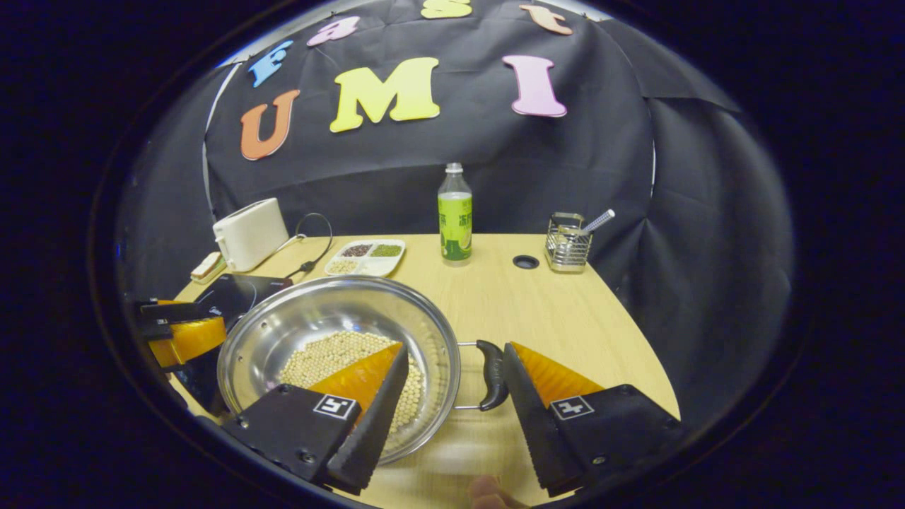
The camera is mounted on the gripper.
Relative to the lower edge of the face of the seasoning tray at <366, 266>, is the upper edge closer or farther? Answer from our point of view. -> farther
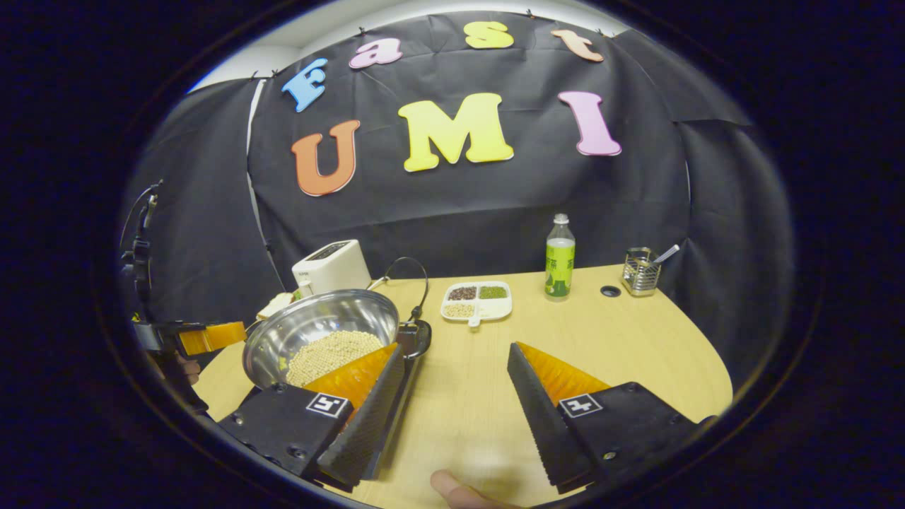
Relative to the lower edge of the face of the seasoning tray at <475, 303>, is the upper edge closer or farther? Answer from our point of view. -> farther
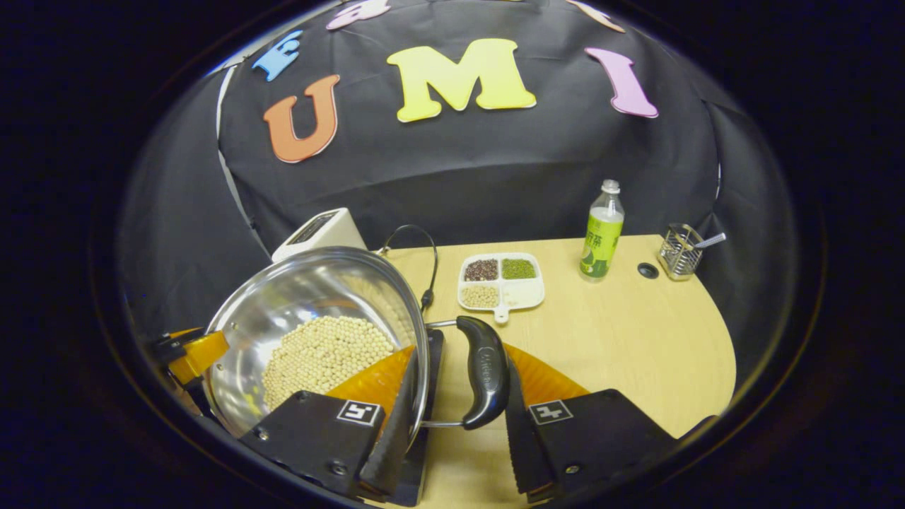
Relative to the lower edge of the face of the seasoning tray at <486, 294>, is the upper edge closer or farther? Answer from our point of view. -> farther
